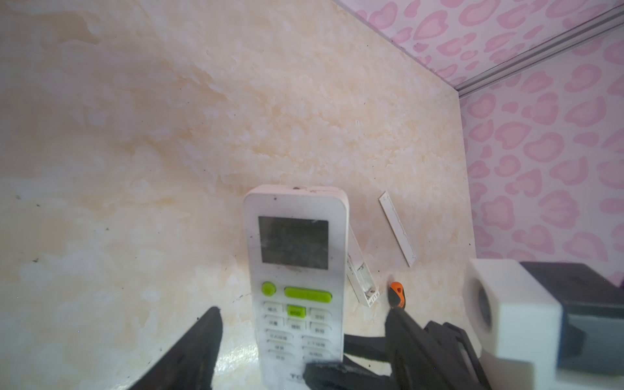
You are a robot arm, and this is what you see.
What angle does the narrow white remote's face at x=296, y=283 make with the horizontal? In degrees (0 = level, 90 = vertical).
51 degrees
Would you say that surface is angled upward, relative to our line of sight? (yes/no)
no
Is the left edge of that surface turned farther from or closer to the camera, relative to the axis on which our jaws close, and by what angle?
9 degrees farther from the camera
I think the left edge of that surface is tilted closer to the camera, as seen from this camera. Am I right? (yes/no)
no
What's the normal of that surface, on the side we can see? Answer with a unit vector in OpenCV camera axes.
x=-0.12, y=0.38, z=-0.92
